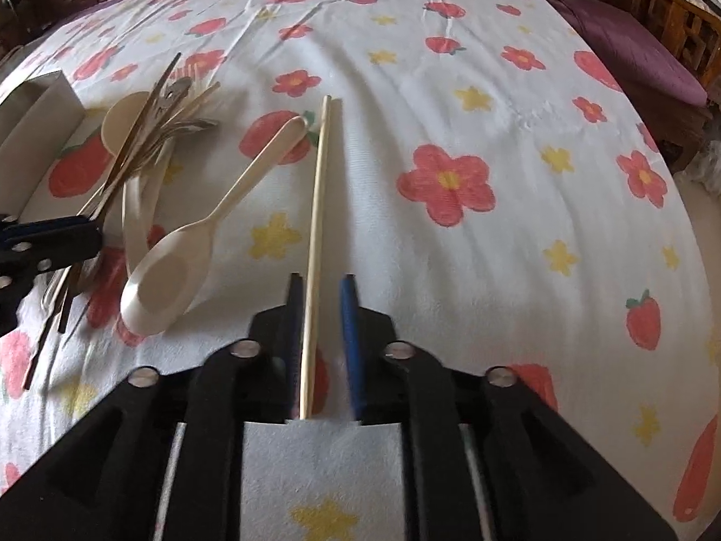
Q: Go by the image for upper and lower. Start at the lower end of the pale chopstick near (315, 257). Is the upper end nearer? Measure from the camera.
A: no
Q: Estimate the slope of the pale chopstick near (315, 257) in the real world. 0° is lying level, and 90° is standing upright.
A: 0 degrees
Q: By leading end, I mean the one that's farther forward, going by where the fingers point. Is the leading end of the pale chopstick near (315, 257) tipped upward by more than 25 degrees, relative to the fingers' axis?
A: yes
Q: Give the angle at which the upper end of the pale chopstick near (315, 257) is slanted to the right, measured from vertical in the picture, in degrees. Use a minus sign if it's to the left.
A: 4
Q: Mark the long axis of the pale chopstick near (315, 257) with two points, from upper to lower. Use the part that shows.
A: (325, 95) and (305, 419)
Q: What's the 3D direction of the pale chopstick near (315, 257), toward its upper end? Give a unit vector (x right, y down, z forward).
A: (-0.01, -0.91, 0.41)
